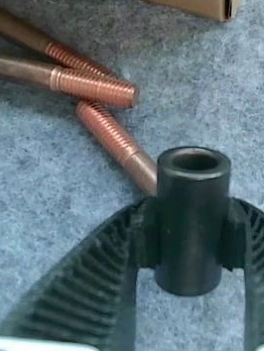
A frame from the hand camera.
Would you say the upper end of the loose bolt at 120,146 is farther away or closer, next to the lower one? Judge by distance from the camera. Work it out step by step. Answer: Ends: upper 80,101; lower 159,190
Axis, lower to upper (right, down, forward): (-0.62, -0.73, 0.30)
Result: Farther away
